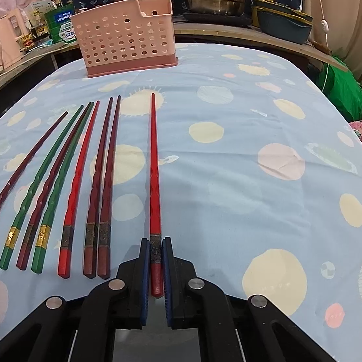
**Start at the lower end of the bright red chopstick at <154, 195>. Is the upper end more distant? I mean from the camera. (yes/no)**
Yes.

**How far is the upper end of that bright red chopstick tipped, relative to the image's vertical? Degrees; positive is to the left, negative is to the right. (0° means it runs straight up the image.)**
1

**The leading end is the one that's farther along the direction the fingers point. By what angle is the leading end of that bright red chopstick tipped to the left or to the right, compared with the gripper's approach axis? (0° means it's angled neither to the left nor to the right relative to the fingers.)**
Left by 2 degrees.

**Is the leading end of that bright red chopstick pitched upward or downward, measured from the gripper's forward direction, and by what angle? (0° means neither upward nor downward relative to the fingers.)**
Up by 37 degrees.

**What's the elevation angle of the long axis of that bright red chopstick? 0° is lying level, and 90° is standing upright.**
3 degrees.

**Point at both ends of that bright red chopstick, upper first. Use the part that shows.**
<152, 93> and <157, 298>

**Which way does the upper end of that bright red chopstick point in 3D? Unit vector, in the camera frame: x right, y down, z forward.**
x=-0.10, y=-0.74, z=0.67

